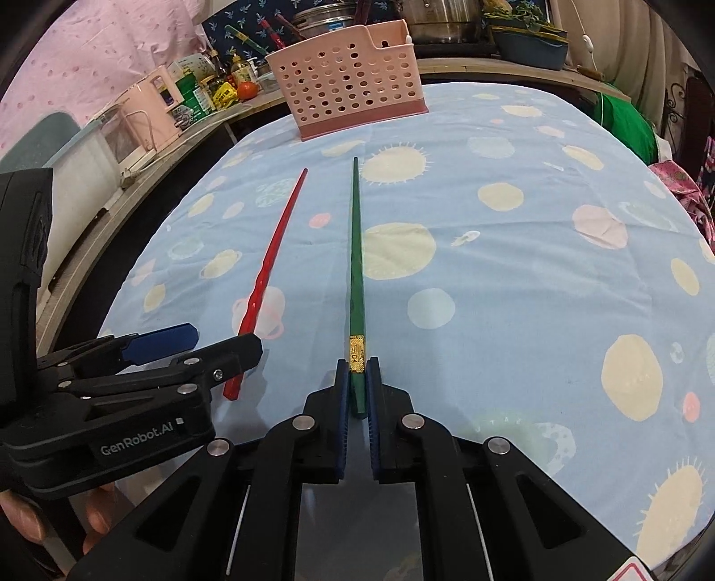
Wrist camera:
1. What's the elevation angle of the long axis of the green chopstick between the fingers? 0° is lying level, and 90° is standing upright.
2 degrees
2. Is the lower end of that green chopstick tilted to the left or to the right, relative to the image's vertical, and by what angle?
Right by 1 degree
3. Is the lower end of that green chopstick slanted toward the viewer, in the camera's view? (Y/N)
Y
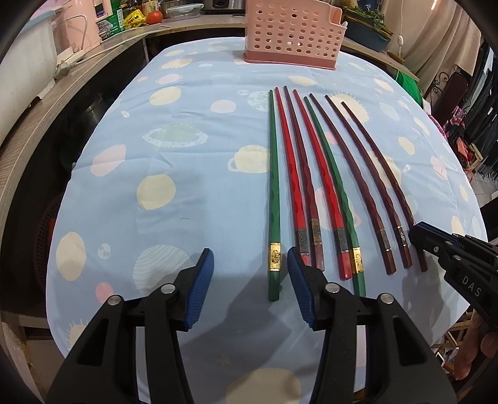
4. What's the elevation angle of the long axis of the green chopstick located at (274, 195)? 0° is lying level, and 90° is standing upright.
1 degree
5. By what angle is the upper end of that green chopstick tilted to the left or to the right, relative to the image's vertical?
Left by 1 degree
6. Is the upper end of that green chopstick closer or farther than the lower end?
Farther
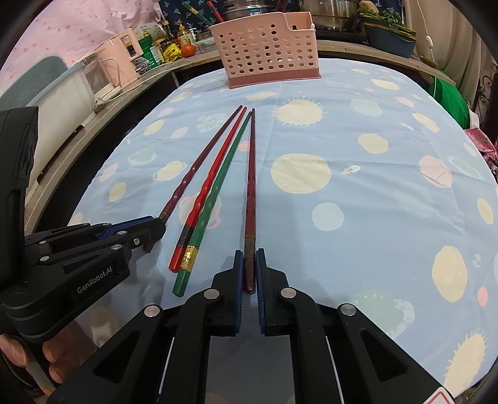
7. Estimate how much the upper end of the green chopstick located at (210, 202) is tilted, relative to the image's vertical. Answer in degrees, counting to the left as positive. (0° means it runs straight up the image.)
-22
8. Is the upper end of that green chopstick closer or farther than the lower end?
Farther
